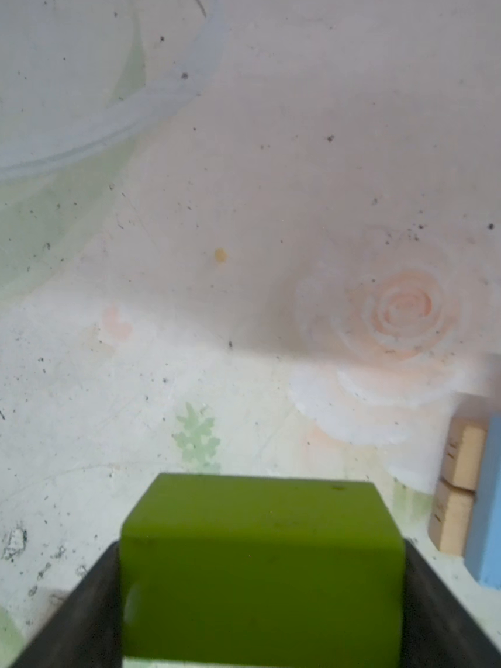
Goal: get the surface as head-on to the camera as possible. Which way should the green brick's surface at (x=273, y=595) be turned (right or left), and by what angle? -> turn it right by 1°
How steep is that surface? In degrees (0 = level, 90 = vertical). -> 4°
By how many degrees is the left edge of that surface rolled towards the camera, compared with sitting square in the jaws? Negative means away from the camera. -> -3
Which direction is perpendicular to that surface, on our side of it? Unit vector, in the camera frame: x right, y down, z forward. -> [-0.07, -0.02, -1.00]
